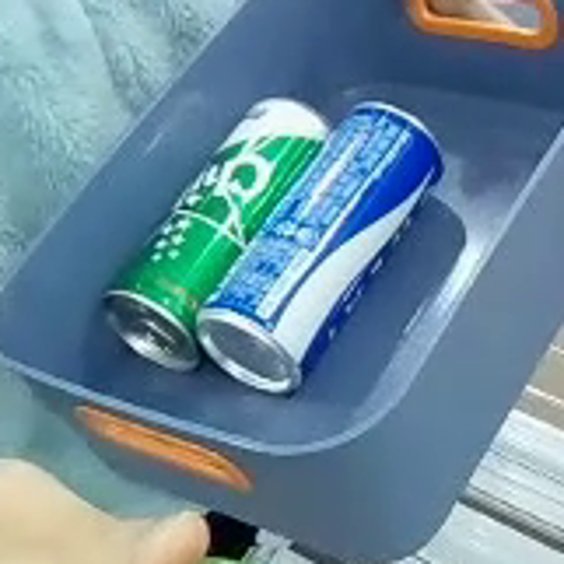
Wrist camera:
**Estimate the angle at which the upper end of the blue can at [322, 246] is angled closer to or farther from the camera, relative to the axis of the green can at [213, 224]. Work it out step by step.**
Ends: upper [411, 117]; lower [233, 377]
Axis, lower to upper (right, down, forward): x=0.51, y=-0.75, z=0.43
Other ends: upper [303, 103]; lower [126, 346]
Other axis, lower to upper: x=0.51, y=-0.75, z=0.43
Result: 0 degrees

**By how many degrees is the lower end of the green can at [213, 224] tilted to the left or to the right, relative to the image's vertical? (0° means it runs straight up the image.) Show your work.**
Ends: lower [126, 346]; upper [303, 103]
Result: 36 degrees left

